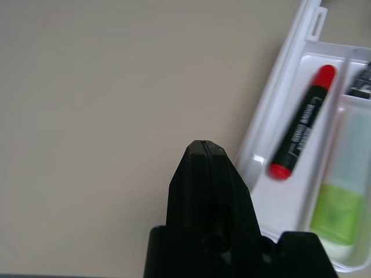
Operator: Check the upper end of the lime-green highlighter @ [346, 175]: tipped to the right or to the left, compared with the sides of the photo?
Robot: To the right
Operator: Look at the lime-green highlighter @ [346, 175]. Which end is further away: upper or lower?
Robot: The upper end
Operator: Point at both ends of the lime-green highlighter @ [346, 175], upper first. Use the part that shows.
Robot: [361, 108] and [332, 241]
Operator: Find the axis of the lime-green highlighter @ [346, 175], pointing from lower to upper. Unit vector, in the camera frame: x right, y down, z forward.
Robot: x=0.49, y=-0.75, z=0.44
